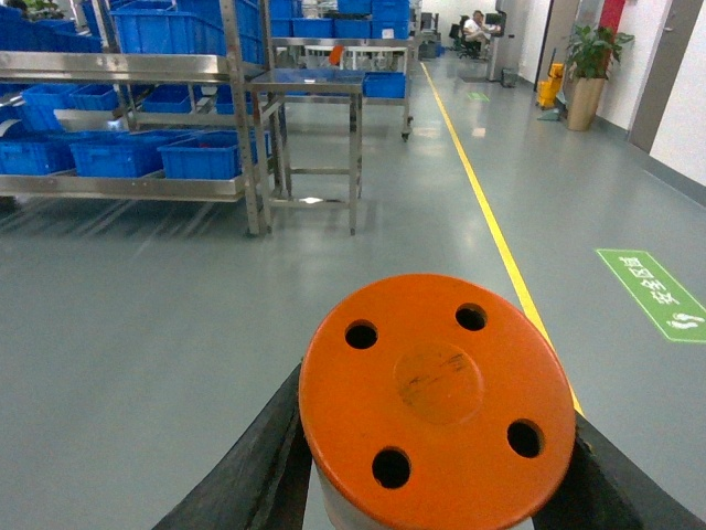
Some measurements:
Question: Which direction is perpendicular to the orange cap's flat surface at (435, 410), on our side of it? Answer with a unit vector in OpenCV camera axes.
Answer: [-0.01, -0.47, -0.88]

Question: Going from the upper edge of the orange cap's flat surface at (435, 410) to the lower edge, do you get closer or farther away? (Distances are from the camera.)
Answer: closer

